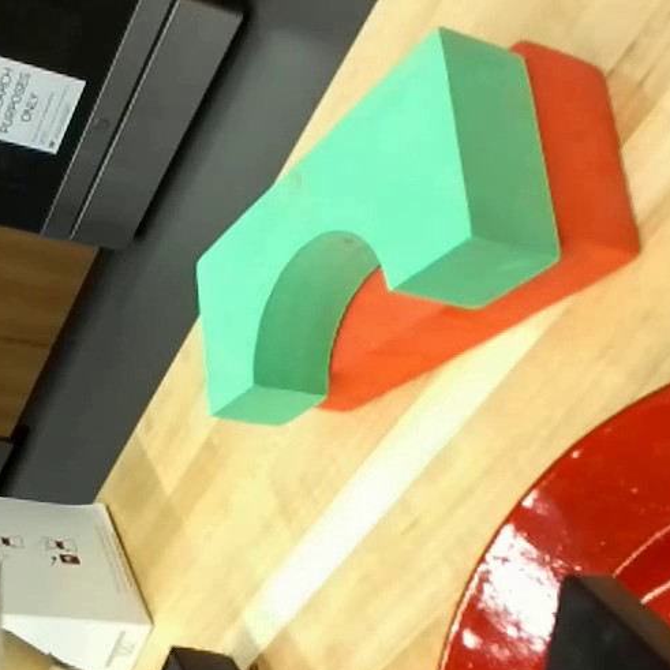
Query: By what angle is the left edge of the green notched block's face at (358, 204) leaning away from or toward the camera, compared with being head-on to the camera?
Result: 54° away from the camera.
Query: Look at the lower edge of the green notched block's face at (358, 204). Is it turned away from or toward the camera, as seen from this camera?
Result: Toward the camera.
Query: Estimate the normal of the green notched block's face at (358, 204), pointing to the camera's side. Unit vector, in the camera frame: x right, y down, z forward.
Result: (-0.80, -0.16, -0.58)
